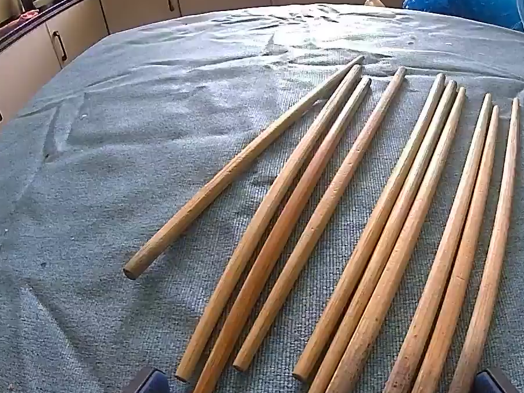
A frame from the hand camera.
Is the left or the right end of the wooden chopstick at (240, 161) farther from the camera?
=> Right.
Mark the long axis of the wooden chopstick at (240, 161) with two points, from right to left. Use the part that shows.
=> (363, 58) and (129, 278)
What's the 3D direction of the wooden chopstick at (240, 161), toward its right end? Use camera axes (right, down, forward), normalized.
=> (0.55, -0.61, 0.57)
